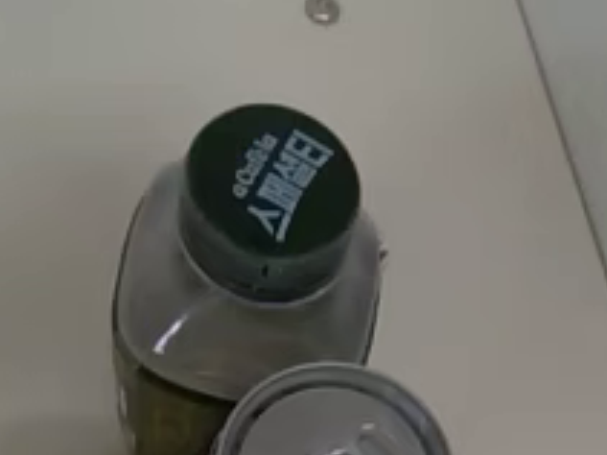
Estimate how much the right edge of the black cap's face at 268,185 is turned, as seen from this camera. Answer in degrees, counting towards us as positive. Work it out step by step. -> Normal (right, down, forward): x=0.14, y=-0.49, z=-0.86
Result: -8
